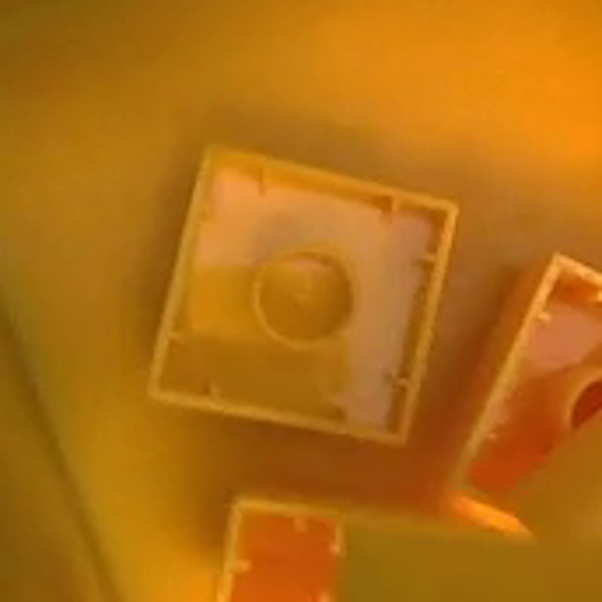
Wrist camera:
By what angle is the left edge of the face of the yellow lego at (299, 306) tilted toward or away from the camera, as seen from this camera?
4 degrees away from the camera.
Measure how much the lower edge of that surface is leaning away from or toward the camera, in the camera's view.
2 degrees away from the camera.
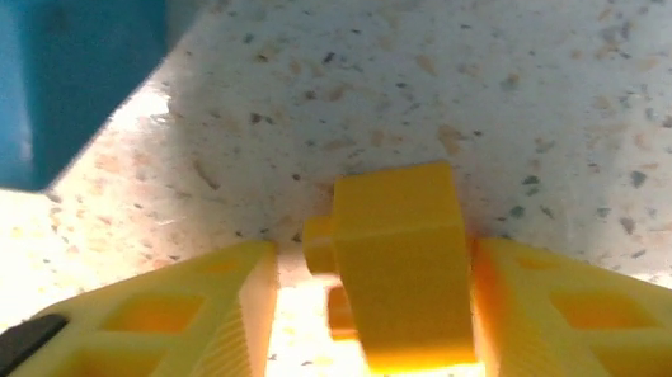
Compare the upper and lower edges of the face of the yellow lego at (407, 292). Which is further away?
The lower edge.
